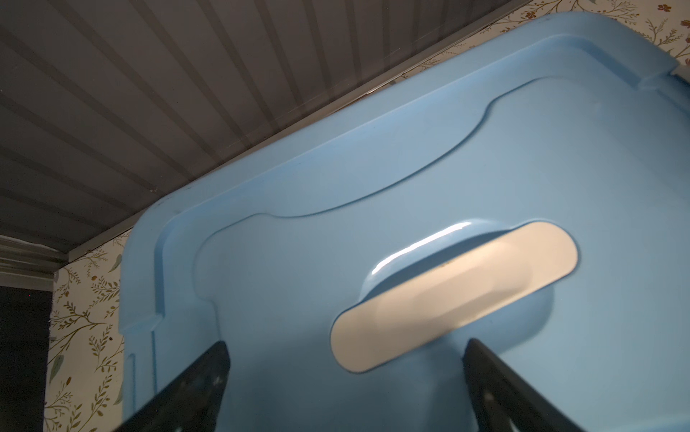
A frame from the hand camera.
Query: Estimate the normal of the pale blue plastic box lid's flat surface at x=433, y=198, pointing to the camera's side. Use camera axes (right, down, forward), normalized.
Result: (-0.18, -0.40, -0.90)
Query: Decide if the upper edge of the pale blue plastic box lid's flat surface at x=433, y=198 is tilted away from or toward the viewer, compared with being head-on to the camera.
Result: Away from the viewer
